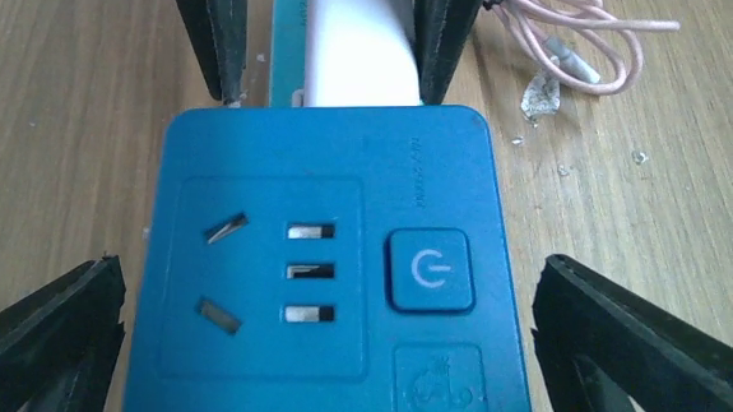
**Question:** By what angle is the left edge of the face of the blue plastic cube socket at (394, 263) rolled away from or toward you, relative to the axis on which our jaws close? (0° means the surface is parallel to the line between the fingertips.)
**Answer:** 1 degree away.

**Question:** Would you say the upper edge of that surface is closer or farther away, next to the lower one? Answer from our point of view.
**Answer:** Farther away.

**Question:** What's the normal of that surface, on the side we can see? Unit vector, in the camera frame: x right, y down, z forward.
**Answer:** x=0.05, y=-0.28, z=-0.96

